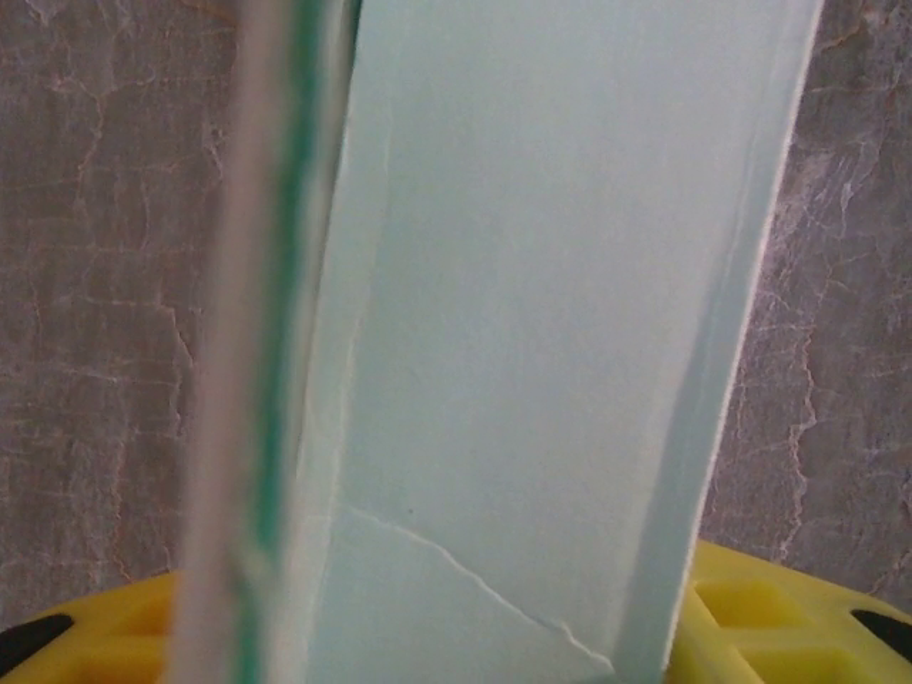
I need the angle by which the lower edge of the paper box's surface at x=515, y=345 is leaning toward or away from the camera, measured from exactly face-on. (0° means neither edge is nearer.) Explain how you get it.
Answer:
Normal (right, down, forward): [-0.01, 0.03, -1.00]
Result: 2 deg away.
